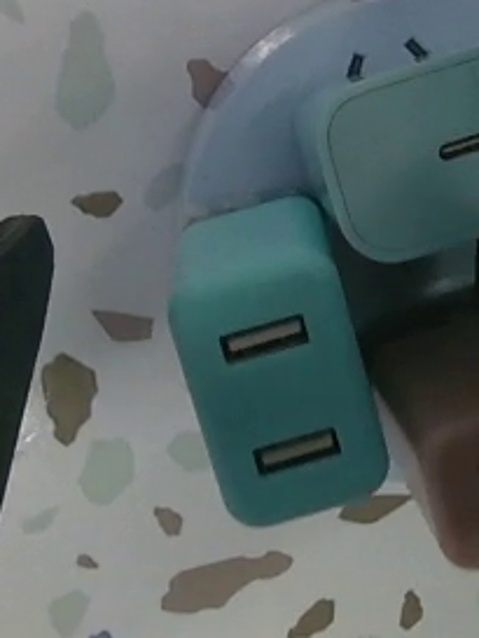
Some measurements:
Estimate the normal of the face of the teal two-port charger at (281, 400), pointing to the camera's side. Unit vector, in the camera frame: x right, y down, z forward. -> (0.03, 0.35, -0.93)
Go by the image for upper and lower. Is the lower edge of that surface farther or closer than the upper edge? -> farther
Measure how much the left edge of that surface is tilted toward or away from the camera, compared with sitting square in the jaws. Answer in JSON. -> {"direction": "toward", "degrees": 5}
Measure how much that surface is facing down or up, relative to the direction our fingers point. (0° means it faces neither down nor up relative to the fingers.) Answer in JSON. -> {"direction": "up", "degrees": 42}
